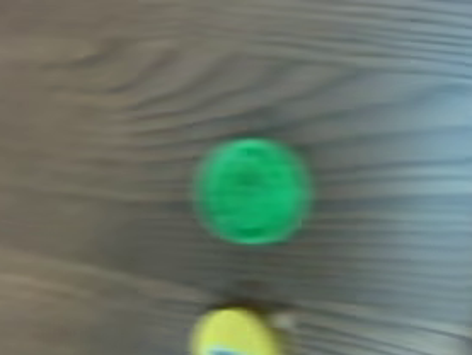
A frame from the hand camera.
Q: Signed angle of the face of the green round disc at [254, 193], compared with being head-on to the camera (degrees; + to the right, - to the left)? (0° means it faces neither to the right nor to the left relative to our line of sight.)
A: -8
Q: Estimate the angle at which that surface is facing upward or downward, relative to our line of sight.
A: Down by 3 degrees.
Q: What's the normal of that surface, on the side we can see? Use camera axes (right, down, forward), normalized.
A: [-0.18, 0.03, -0.98]
